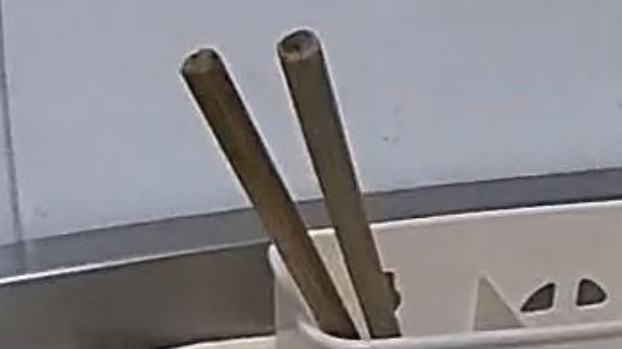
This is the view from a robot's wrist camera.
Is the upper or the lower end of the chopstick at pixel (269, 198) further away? Lower
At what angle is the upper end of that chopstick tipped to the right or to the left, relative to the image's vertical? 27 deg left
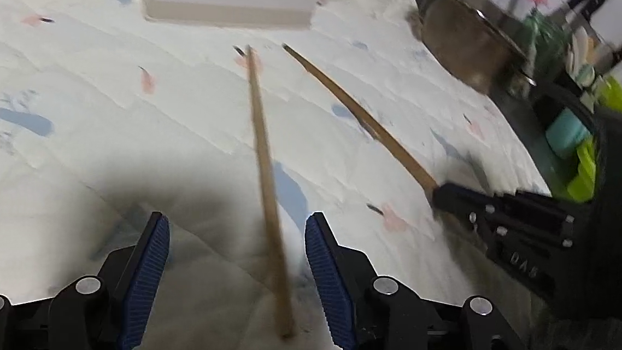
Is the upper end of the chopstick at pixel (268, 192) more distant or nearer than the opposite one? More distant
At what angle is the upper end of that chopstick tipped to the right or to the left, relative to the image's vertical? 8 deg left
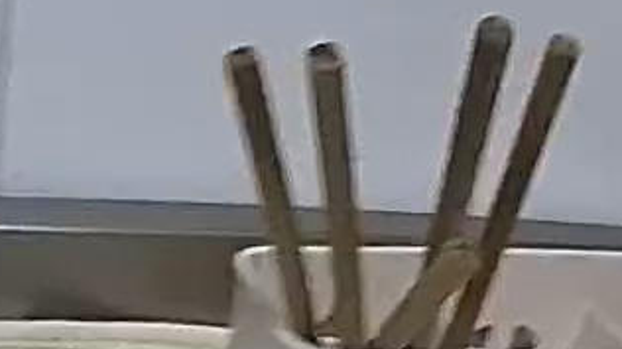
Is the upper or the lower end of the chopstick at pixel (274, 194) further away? Lower
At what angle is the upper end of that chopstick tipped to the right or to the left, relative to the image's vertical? 13 deg left
